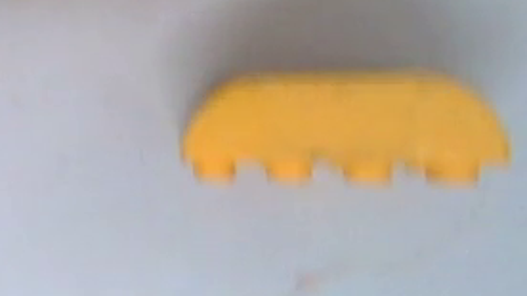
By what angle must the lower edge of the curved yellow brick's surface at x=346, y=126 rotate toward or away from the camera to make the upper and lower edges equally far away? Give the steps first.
Normal (right, down, forward): x=0.09, y=0.13, z=-0.99
Result: turn it 6° toward the camera

